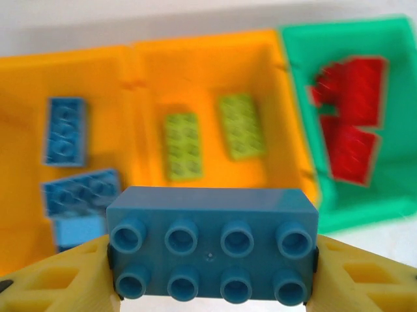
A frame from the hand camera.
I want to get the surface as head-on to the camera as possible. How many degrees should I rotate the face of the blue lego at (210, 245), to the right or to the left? turn it 4° right
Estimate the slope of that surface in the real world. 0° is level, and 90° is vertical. 24°
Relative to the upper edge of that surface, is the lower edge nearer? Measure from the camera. no
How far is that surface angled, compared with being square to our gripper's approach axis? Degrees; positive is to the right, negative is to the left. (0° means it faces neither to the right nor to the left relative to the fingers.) -3
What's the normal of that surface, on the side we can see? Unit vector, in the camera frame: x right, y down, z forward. (-0.06, 0.20, -0.98)
